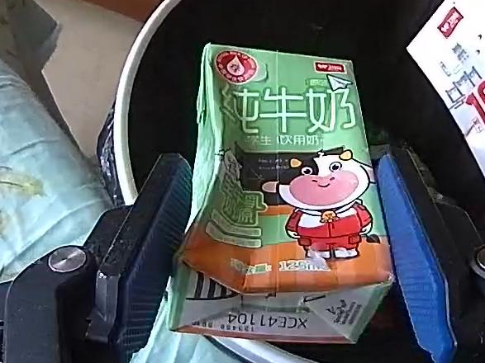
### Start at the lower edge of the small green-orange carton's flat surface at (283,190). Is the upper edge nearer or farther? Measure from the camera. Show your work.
Normal (right, down, forward): [0.06, -0.46, -0.89]
Result: Farther

